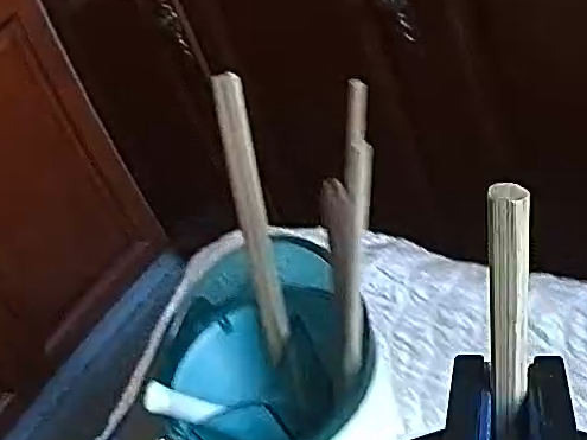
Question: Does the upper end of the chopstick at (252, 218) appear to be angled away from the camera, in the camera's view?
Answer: no

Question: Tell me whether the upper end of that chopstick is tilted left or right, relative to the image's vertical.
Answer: left

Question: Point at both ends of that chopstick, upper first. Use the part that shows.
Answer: (225, 72) and (285, 363)

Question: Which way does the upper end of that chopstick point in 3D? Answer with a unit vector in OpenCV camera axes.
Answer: [-0.19, -0.96, -0.23]

